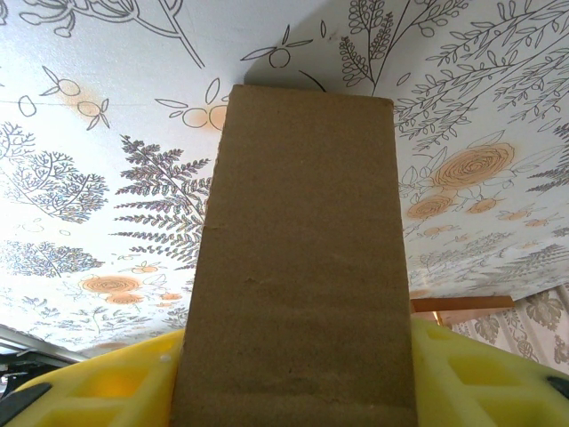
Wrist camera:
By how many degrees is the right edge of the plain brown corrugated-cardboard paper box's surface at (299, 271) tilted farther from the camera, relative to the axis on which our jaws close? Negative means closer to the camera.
6
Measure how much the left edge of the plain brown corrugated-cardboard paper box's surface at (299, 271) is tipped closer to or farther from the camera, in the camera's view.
closer to the camera by 7°
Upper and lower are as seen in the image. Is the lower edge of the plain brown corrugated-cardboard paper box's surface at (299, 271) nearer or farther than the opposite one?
nearer
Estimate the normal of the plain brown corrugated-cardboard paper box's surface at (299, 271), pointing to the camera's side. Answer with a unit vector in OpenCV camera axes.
(0.07, -0.37, -0.93)
